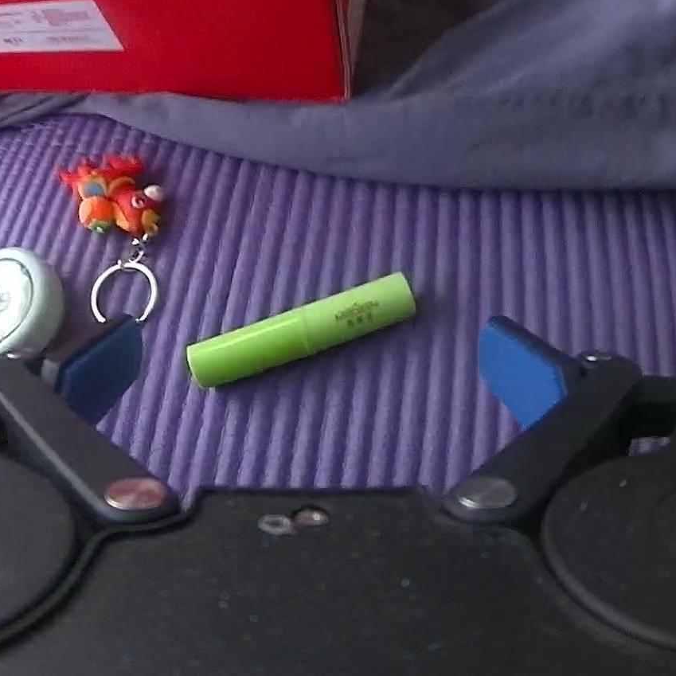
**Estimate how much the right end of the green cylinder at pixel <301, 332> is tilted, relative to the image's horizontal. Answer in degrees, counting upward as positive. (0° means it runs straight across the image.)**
19

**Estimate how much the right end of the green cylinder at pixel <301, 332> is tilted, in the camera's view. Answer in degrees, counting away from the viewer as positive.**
-3

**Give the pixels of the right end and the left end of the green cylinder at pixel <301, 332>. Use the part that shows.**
<411, 291> and <189, 368>

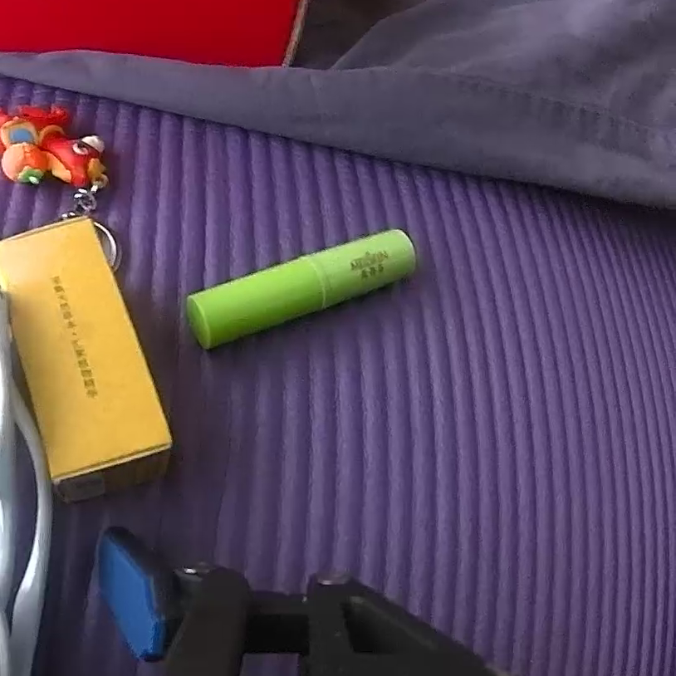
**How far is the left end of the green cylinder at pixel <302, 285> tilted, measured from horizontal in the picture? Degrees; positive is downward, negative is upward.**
21

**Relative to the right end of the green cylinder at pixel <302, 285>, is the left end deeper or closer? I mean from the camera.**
closer

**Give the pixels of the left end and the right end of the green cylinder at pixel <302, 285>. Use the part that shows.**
<191, 327> and <412, 243>

